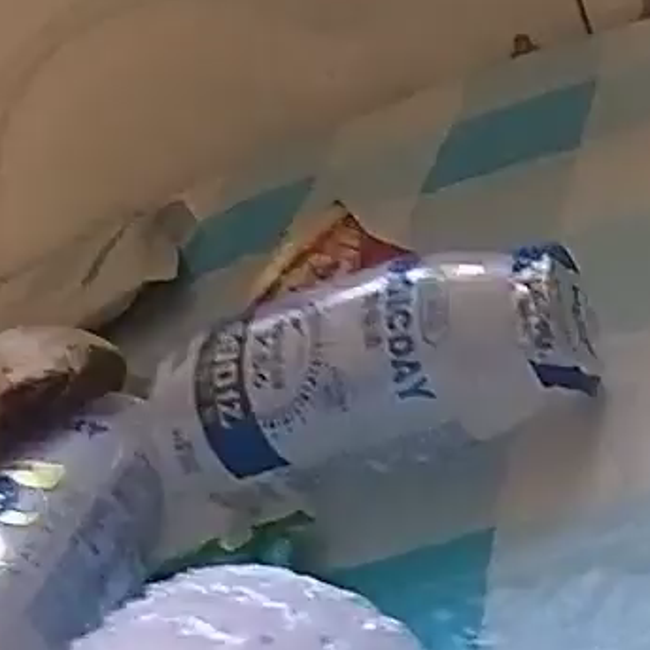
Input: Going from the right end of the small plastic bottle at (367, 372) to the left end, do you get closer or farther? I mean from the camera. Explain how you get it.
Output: Ends: left (152, 444); right (587, 309)
Axis, right to left (right, down, forward): [-0.88, 0.25, 0.39]
Result: farther
